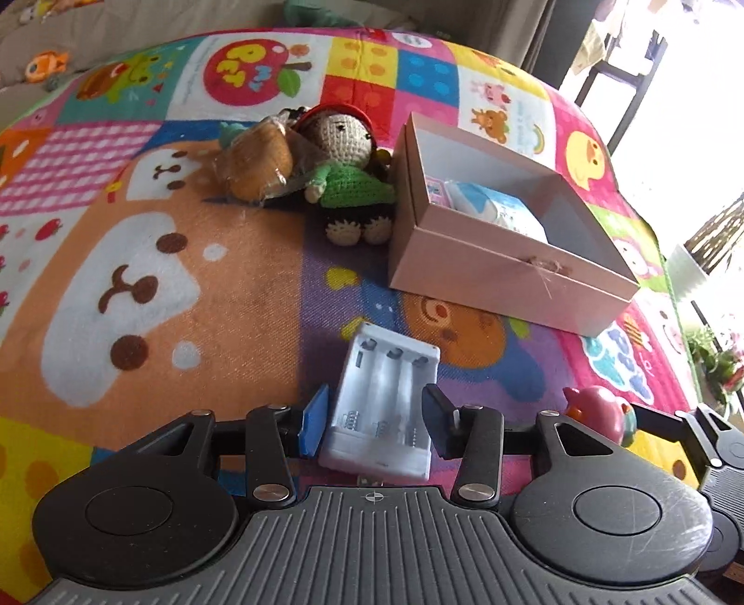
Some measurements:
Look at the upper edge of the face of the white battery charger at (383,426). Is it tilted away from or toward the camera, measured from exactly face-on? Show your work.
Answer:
Normal (right, down, forward): x=0.23, y=-0.73, z=-0.64
Result: away
